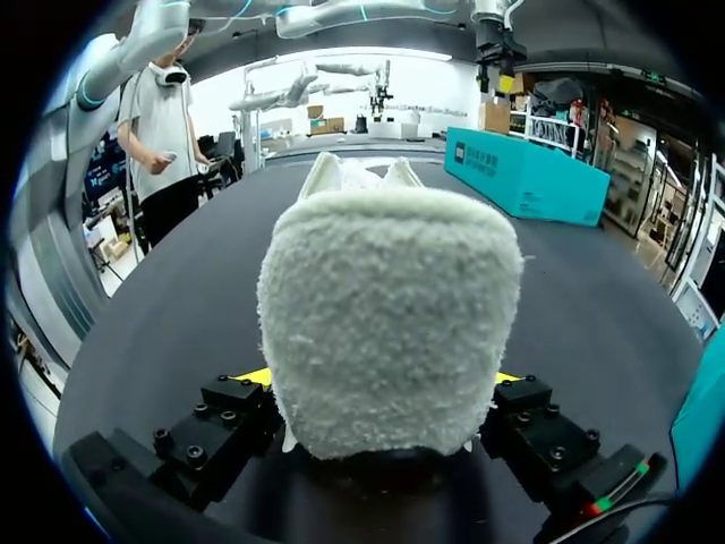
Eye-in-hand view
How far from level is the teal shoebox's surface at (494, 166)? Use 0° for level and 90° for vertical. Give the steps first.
Normal (right, down, forward): [-1.00, 0.06, -0.03]
Up: [-0.04, -0.81, -0.58]
Result: 90 degrees
